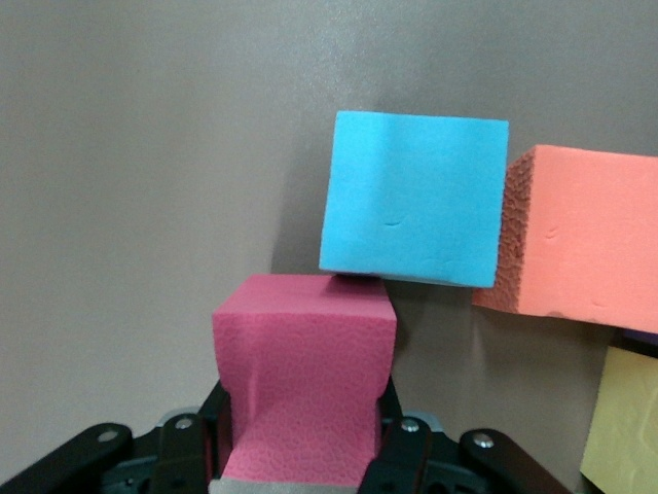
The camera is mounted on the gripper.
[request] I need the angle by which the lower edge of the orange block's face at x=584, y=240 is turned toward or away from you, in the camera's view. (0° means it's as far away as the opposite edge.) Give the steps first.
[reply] Normal (right, down, forward): [-0.11, -0.07, -0.99]
Result: toward by 5 degrees
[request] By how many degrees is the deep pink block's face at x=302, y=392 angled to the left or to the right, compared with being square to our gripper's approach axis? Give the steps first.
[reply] Normal (right, down, forward): [-0.06, 0.16, -0.99]
Fingers: [0.01, -0.08, 1.00]
Result: left by 3 degrees
